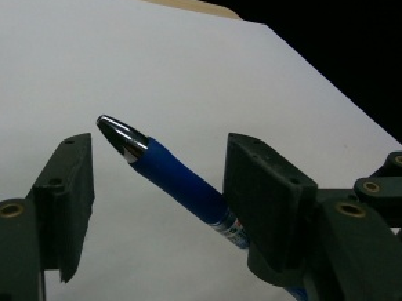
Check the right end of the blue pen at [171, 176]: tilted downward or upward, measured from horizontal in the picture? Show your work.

Ends: right [251, 242]; left [99, 117]
Result: Down

